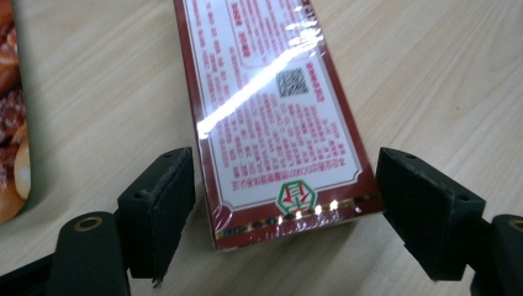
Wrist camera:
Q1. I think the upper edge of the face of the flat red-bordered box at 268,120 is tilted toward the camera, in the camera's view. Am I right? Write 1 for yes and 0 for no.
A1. 0

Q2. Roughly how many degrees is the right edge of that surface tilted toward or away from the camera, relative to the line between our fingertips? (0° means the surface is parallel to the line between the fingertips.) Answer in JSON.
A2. {"direction": "away", "degrees": 3}

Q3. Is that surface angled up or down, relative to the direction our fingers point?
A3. up

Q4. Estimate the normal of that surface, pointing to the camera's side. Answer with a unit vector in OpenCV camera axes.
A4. (0.05, -0.29, -0.96)

